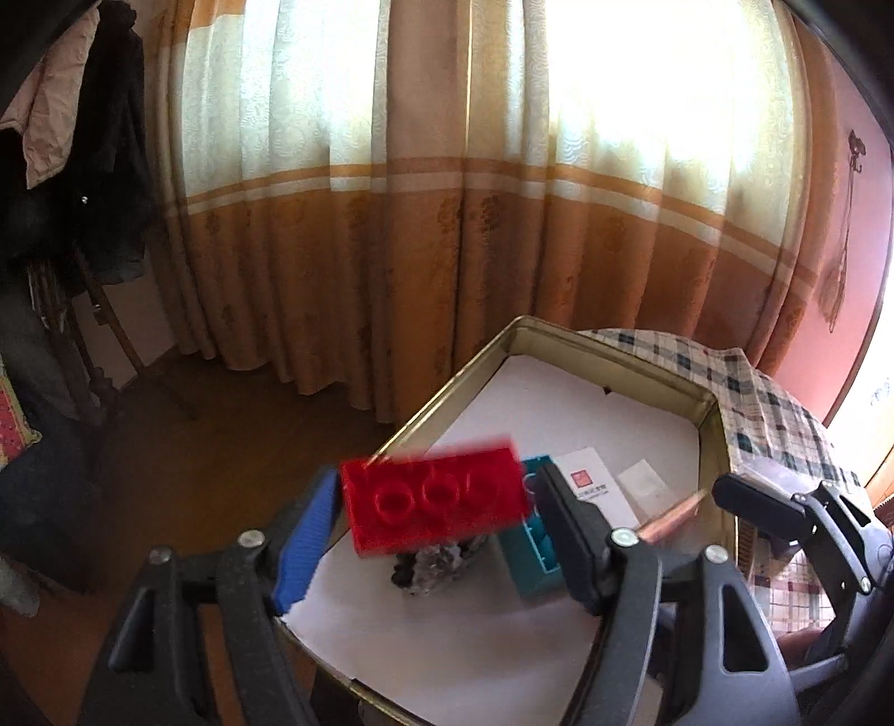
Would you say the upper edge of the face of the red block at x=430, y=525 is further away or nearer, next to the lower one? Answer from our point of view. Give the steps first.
Normal (right, down, forward): x=0.07, y=-0.65, z=-0.75
Result: Further away.
